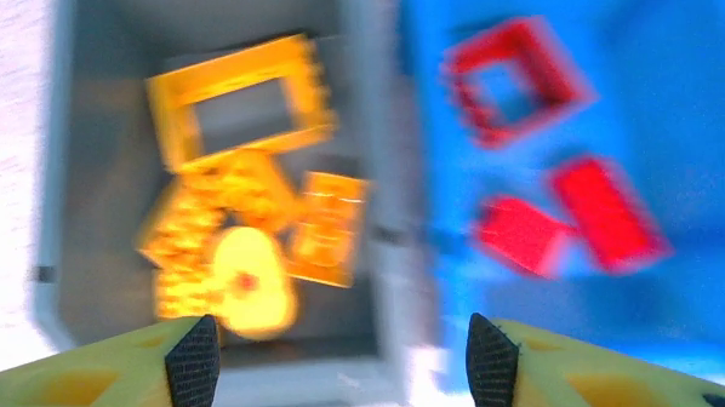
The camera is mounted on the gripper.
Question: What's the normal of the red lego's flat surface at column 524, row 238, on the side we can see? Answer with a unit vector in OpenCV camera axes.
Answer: x=-0.03, y=-0.18, z=-0.98

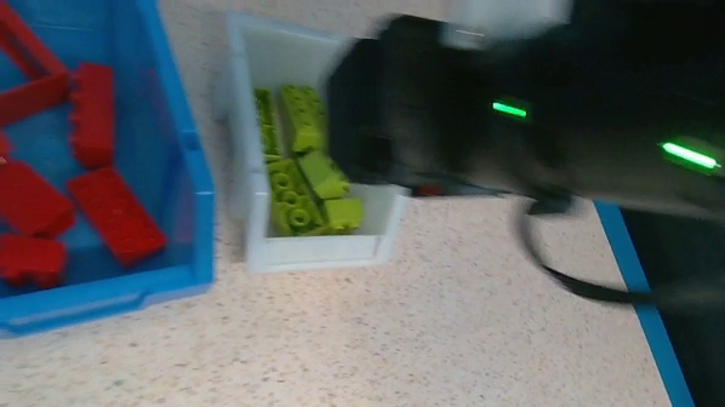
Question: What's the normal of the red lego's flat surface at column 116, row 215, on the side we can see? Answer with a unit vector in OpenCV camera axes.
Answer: x=0.43, y=-0.36, z=-0.83

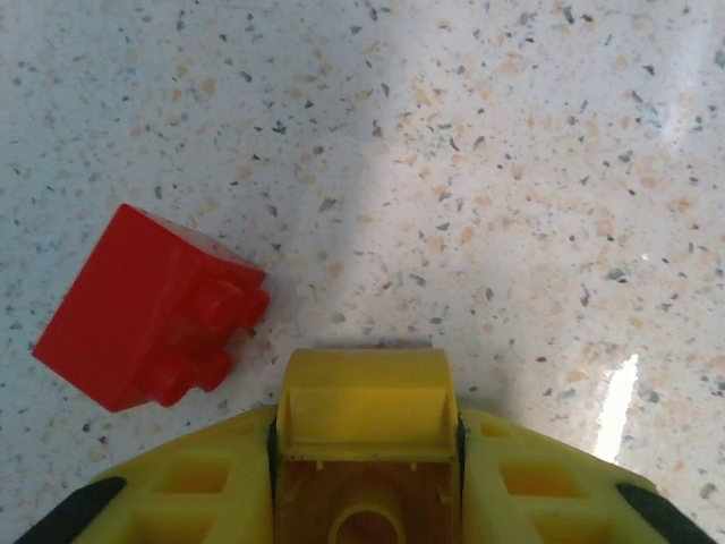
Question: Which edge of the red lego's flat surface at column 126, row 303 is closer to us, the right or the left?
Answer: Right.

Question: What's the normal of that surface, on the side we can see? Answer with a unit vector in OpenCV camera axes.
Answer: x=-0.09, y=-0.09, z=-0.99

